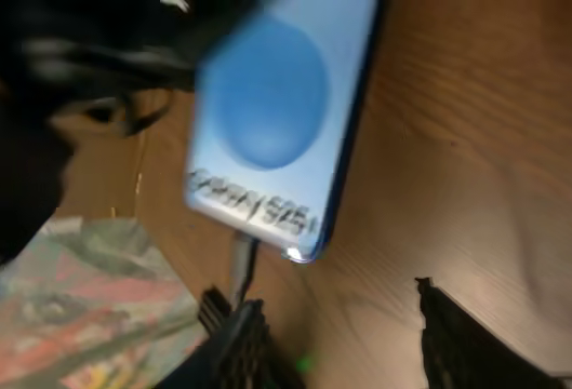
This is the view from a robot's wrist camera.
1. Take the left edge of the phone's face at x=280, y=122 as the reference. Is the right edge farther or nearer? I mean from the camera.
Nearer.
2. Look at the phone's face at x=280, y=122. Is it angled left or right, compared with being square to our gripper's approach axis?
Left.
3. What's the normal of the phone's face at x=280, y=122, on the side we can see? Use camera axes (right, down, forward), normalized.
x=-0.55, y=0.08, z=-0.83
